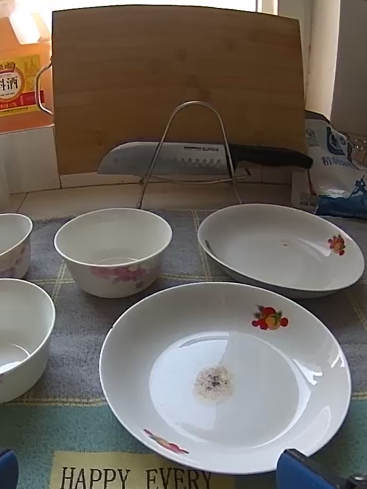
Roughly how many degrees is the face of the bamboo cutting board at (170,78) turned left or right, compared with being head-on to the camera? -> right by 8°
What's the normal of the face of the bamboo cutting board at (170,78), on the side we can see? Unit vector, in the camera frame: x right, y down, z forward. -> x=0.16, y=0.18, z=-0.97
